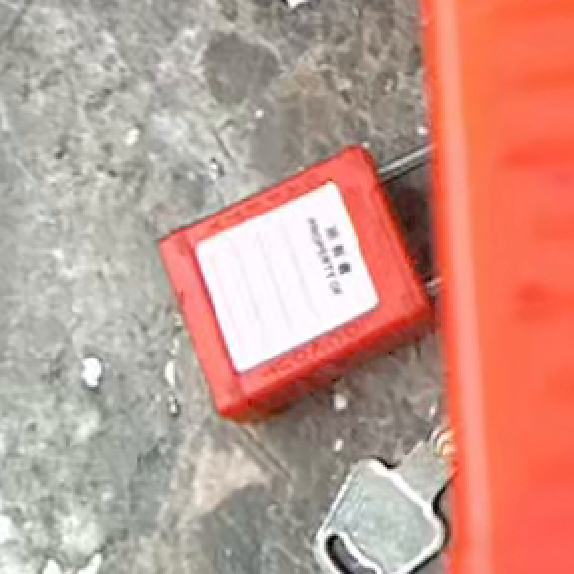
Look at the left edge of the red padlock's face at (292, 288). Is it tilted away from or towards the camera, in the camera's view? away
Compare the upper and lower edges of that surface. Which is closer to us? lower
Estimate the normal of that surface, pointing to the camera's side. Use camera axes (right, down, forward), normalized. x=-0.25, y=-0.15, z=-0.96
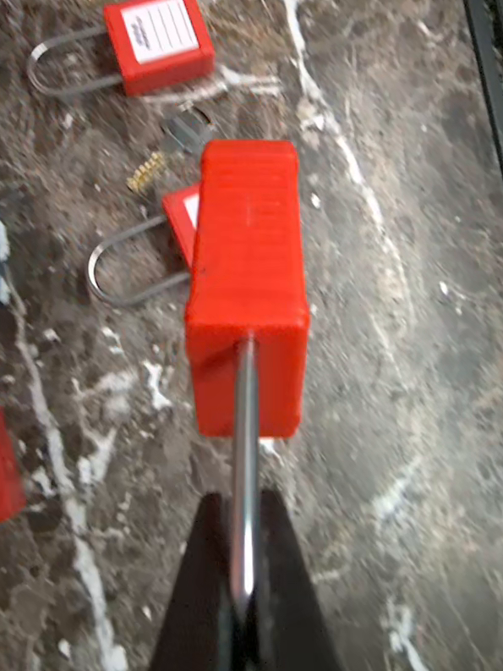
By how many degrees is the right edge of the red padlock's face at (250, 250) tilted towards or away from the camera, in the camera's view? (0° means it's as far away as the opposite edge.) 0 degrees
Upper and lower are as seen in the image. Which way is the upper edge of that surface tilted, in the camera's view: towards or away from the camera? away
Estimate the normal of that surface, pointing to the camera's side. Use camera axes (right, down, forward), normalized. x=0.01, y=-0.58, z=-0.81
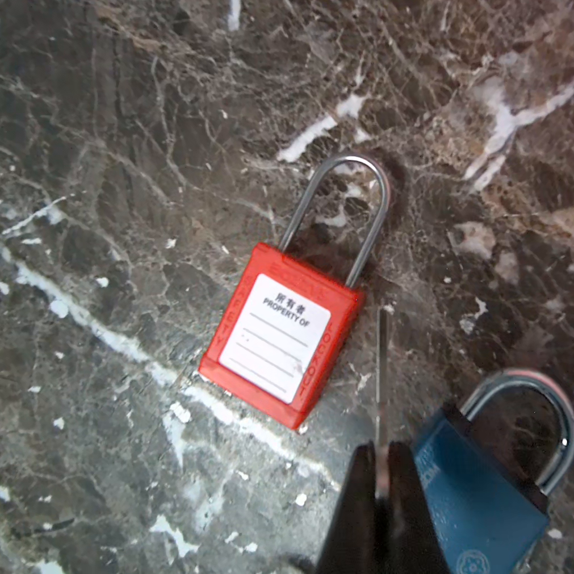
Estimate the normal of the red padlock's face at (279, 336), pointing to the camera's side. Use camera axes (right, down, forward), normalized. x=-0.32, y=0.03, z=-0.95
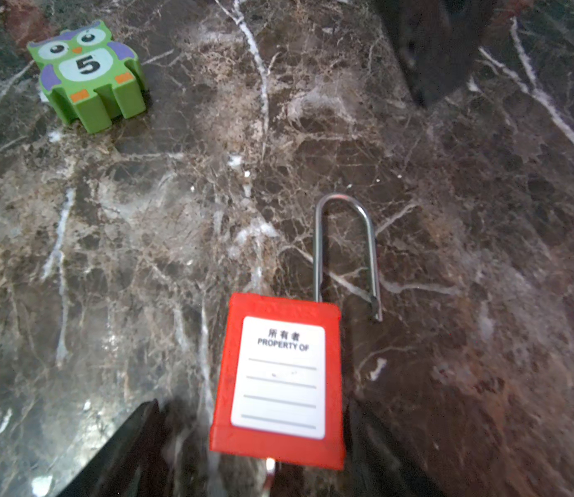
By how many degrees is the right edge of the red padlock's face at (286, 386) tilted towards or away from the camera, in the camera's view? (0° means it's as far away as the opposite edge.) away by 7 degrees
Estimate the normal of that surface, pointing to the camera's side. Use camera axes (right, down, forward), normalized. x=0.12, y=-0.47, z=-0.87
